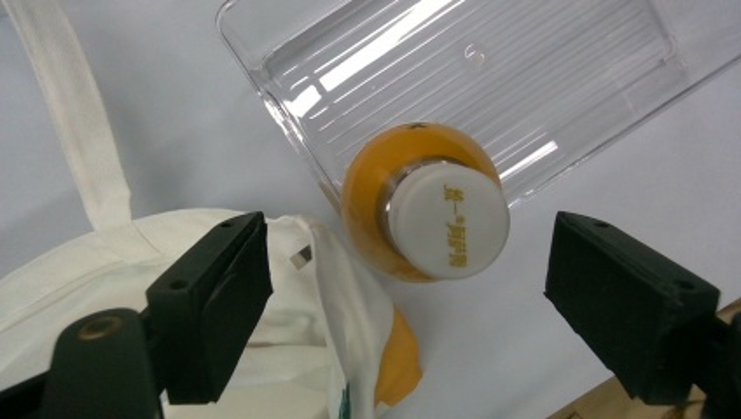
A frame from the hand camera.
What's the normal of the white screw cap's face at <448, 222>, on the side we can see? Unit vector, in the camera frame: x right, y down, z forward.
(0.01, 0.09, -1.00)
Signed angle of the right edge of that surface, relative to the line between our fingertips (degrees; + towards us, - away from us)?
-1
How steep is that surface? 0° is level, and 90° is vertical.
4 degrees
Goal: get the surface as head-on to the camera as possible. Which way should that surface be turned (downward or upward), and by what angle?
Turn it upward by 7 degrees
